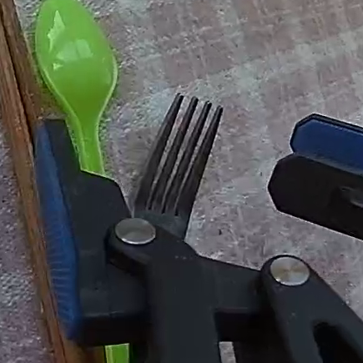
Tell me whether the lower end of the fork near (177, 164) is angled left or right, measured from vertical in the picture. left
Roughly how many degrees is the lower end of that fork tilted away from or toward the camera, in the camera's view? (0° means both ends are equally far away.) 3 degrees toward
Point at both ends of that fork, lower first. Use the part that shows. (155, 230) and (197, 98)
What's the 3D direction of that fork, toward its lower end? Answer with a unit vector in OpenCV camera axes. x=-0.29, y=0.96, z=-0.02
